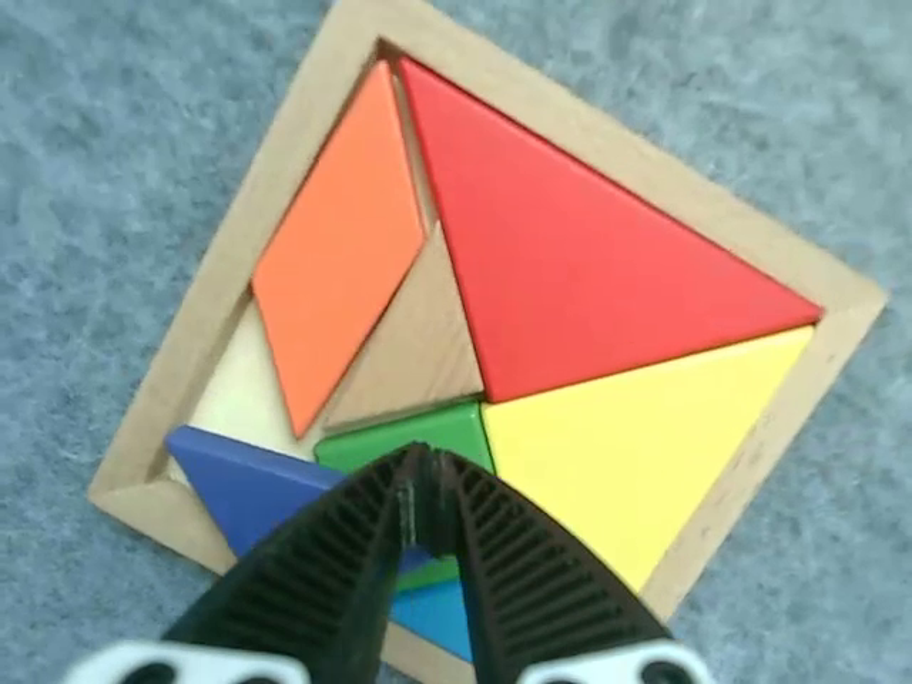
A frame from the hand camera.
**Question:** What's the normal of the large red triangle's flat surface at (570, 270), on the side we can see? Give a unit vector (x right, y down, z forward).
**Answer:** [-0.02, 0.13, -0.99]

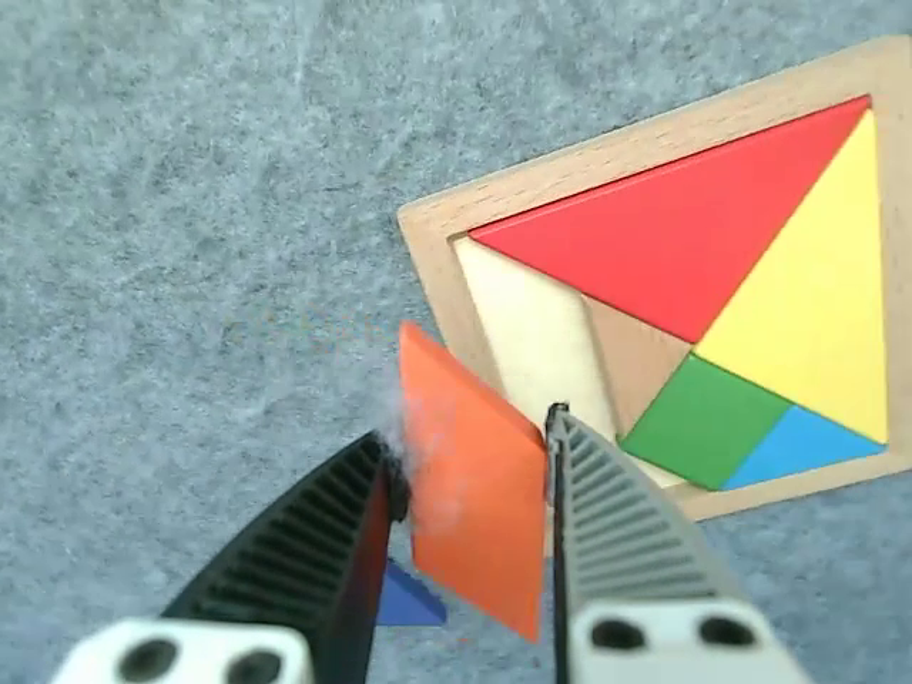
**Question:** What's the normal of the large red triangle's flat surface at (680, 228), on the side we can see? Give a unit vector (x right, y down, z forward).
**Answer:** [-0.02, 0.42, -0.91]

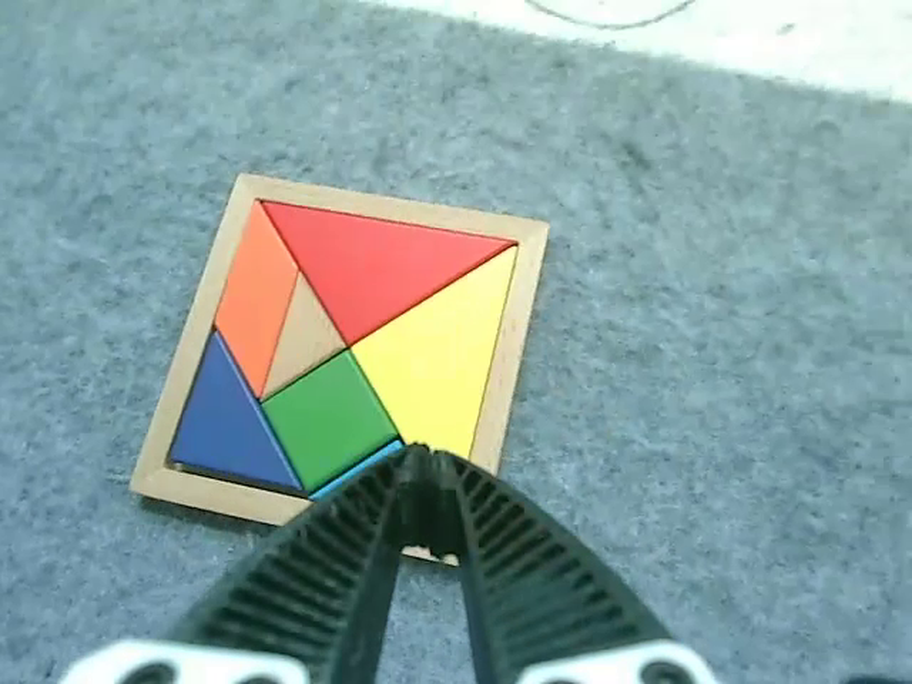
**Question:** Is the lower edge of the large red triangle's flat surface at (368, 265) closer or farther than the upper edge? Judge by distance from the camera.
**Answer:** closer

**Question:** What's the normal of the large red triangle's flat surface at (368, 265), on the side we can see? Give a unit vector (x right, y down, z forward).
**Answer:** [-0.10, -0.29, -0.95]

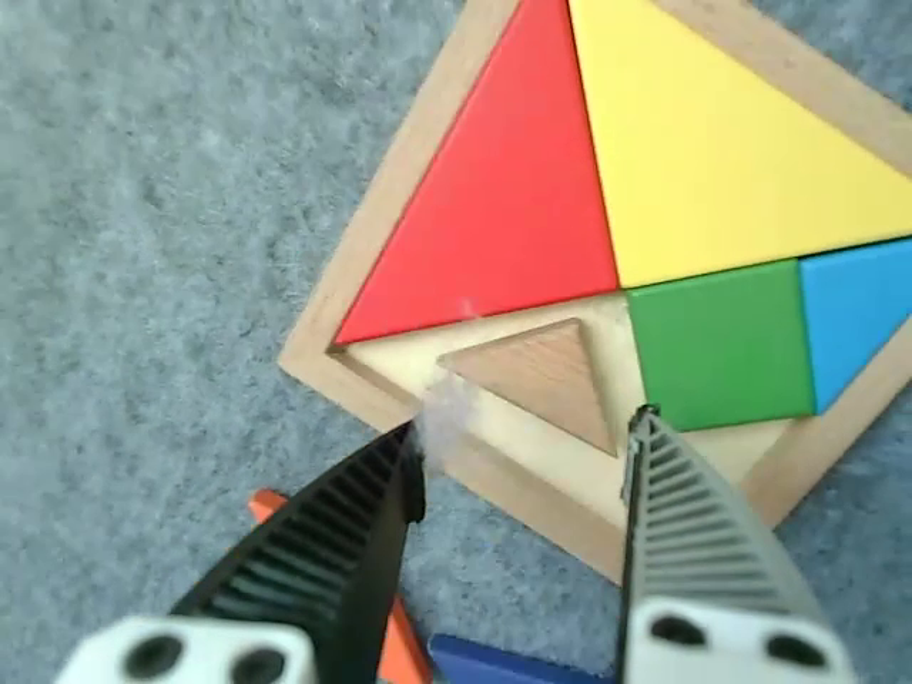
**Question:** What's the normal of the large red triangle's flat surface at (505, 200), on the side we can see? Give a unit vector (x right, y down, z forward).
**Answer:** [-0.17, 0.26, -0.95]

